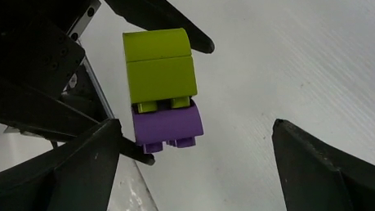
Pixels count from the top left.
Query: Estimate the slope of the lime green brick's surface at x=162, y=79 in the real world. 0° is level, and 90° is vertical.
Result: 51 degrees
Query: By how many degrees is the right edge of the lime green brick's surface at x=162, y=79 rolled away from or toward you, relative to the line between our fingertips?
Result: 10 degrees away from me
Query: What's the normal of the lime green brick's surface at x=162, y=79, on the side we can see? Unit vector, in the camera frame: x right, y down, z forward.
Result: (0.13, -0.04, -0.99)
